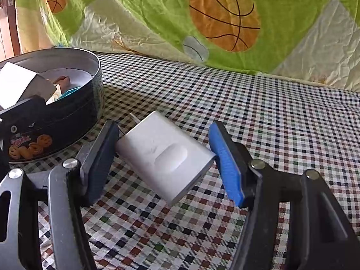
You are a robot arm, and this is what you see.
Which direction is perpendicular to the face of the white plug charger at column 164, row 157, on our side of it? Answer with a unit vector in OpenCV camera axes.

x=-0.10, y=-0.42, z=-0.90

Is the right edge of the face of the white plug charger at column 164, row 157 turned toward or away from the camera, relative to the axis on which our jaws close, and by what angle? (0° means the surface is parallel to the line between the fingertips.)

10 degrees toward

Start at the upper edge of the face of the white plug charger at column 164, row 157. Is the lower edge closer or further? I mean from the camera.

closer

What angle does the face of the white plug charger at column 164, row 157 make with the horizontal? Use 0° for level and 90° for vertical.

24 degrees

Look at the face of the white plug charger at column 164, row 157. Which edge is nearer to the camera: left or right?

right

